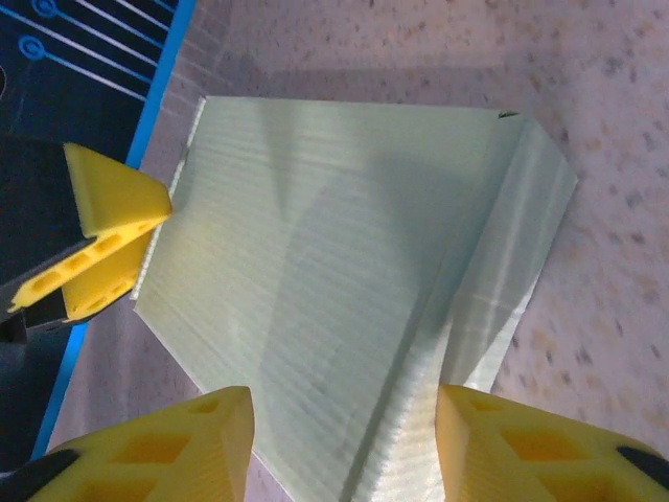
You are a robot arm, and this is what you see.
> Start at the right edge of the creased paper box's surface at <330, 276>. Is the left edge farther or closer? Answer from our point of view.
farther
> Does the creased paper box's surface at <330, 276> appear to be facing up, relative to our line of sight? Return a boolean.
true
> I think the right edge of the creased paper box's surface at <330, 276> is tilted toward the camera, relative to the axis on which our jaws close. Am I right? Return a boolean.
true
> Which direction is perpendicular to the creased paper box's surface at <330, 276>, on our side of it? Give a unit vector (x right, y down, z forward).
[-0.65, -0.22, -0.73]
